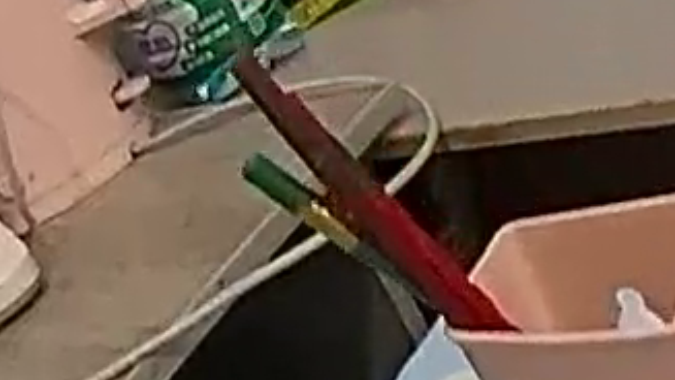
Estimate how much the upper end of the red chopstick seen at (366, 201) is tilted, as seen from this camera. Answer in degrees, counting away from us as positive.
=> -19
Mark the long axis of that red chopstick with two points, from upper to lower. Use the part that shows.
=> (237, 57) and (499, 342)
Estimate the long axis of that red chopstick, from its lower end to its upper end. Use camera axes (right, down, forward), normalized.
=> (-0.65, -0.69, -0.30)
